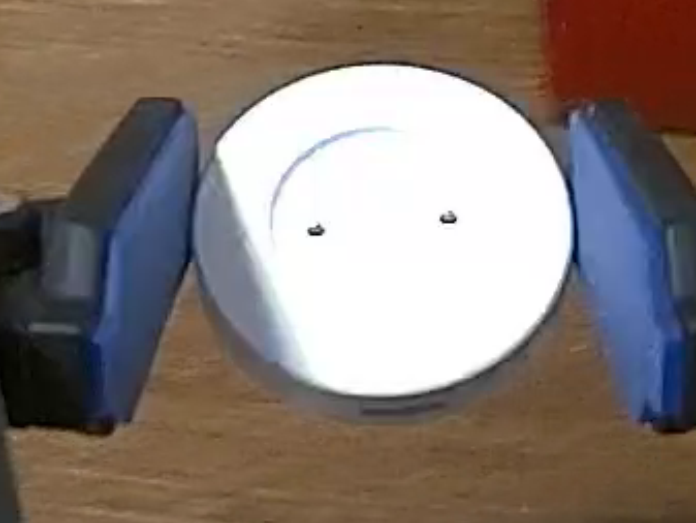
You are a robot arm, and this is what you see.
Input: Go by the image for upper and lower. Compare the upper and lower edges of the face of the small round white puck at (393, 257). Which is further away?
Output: Upper.
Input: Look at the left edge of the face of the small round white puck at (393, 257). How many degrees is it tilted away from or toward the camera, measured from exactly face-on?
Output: 2 degrees away.
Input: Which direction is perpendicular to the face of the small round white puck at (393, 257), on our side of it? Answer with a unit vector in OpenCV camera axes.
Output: x=-0.06, y=-0.49, z=-0.87
